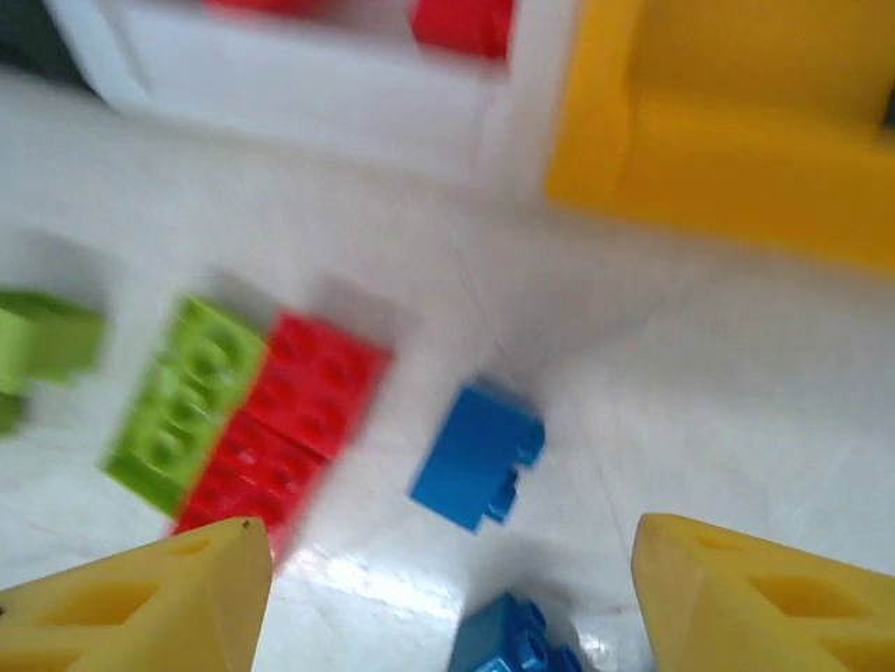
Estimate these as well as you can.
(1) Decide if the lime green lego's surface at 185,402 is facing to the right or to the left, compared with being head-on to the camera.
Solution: Left.
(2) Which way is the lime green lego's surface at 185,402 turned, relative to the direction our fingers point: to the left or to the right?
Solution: Left.
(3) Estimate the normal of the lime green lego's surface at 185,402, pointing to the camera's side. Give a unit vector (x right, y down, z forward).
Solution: [-0.16, 0.04, -0.99]
